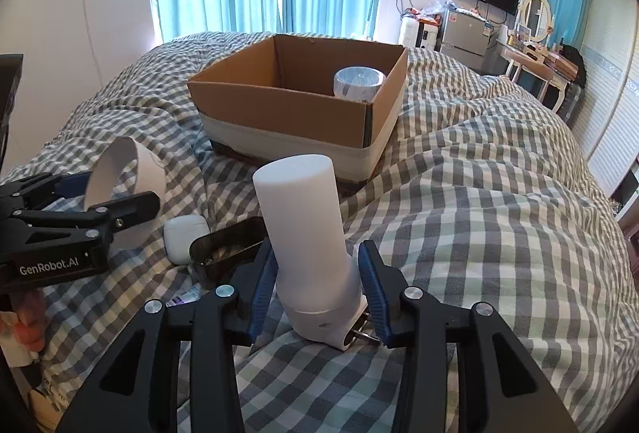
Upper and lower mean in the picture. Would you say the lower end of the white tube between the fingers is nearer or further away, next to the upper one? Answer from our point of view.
Further away.

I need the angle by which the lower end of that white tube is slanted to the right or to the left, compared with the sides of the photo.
14° right.

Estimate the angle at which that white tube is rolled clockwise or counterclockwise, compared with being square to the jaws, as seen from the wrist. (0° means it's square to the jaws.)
11° CCW.

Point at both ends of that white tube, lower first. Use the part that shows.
(337, 351) and (288, 157)

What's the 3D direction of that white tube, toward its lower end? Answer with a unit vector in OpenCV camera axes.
[0.20, 0.91, 0.37]

